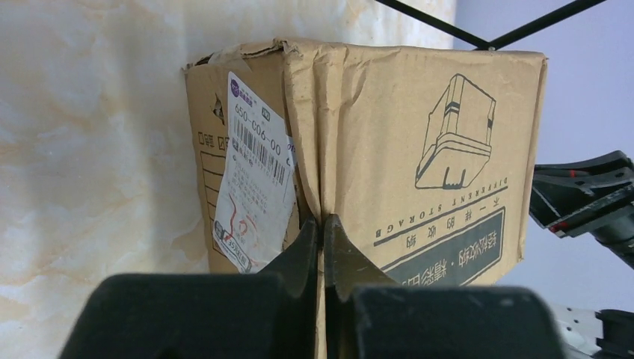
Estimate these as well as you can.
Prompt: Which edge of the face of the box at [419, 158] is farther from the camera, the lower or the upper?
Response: the lower edge

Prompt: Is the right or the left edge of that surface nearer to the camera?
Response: the left edge

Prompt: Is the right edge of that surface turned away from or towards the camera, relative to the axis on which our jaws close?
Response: away from the camera

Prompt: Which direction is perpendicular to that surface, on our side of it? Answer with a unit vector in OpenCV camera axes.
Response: [0.60, 0.20, -0.78]

